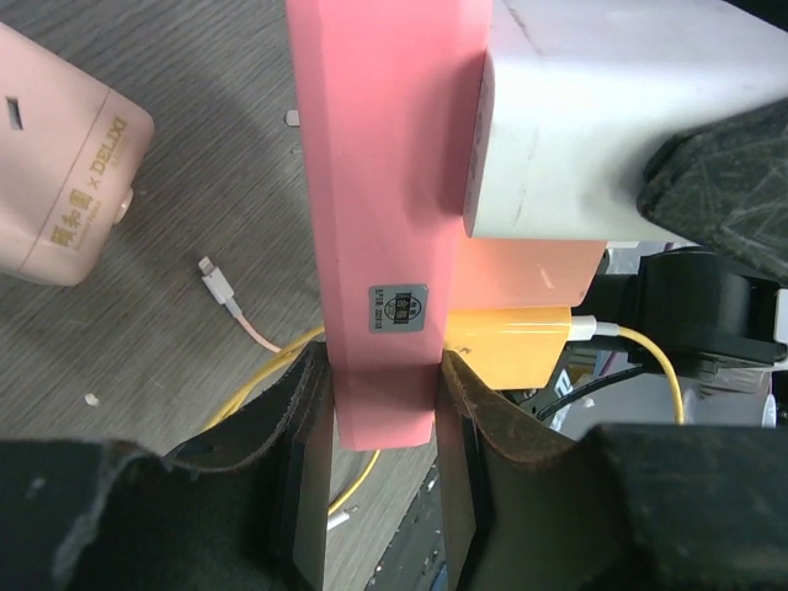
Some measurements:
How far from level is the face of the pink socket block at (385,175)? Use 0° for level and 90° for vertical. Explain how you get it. Normal (right, down, forward): x=0.06, y=0.71, z=-0.70
Up: x=0.69, y=0.03, z=-0.72
Result: 55°
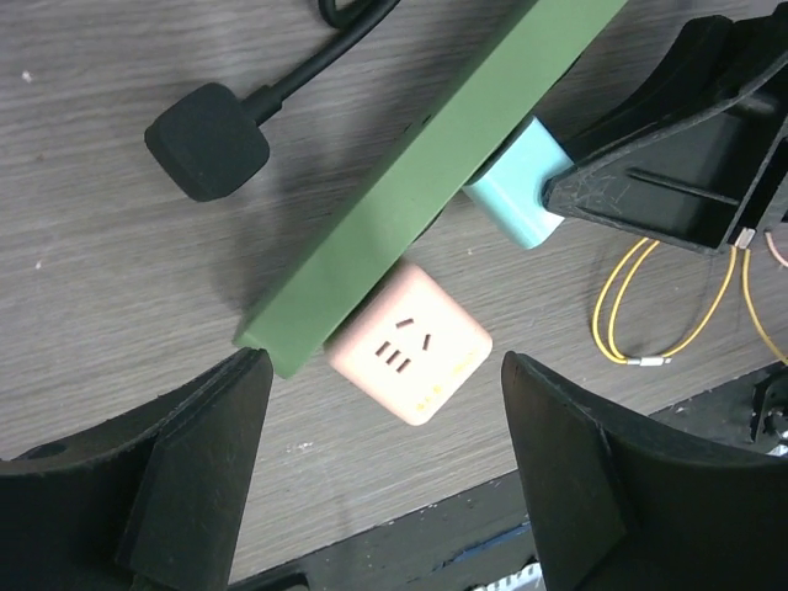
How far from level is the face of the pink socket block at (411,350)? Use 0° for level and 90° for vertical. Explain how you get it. Normal (right, down, forward): x=0.30, y=0.25, z=-0.92
Up: x=0.35, y=0.34, z=-0.87
Result: 7°
